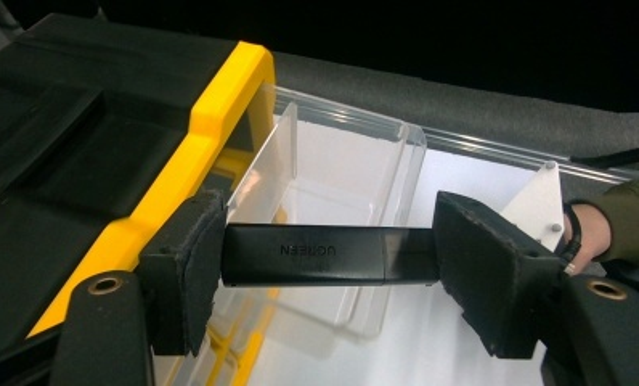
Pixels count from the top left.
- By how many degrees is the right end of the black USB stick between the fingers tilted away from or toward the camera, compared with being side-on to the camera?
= away by 4 degrees
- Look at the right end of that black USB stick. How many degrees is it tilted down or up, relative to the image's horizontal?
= 0 degrees
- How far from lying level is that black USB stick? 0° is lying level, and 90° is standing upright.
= 1 degree
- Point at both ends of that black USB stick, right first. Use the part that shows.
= [435, 255] and [222, 257]
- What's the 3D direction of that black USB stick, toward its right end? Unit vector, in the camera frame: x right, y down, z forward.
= x=1.00, y=-0.01, z=0.05
